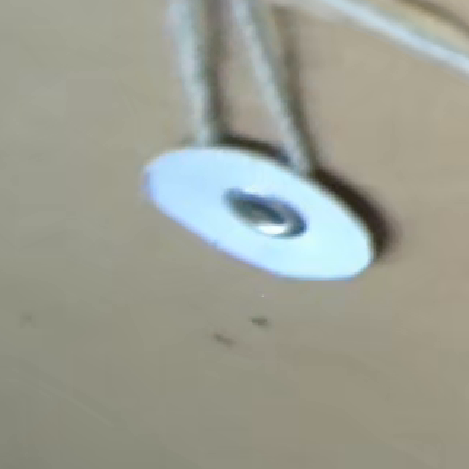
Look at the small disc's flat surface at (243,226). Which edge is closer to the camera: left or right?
the right edge
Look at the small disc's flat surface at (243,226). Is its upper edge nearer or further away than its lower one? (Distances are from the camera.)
nearer
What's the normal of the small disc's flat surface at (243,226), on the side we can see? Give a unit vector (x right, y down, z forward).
x=-0.51, y=0.81, z=-0.30
